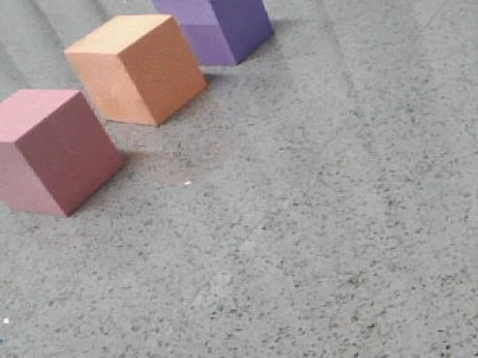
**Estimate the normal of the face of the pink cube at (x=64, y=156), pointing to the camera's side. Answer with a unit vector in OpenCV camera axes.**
x=0.72, y=0.09, z=-0.69

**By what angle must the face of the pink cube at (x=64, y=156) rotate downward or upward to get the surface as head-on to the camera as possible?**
Turn it 5° upward

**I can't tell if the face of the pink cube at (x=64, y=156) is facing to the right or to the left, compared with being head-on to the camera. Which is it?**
To the right

